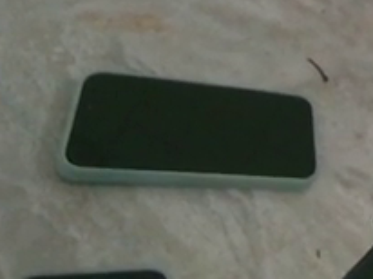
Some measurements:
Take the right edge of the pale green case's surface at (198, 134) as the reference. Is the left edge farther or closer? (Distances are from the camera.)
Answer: Closer.
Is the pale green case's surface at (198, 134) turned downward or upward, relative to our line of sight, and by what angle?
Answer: 38° up.
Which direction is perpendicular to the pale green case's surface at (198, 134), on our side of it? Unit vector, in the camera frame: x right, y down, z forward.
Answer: x=0.25, y=-0.59, z=-0.77
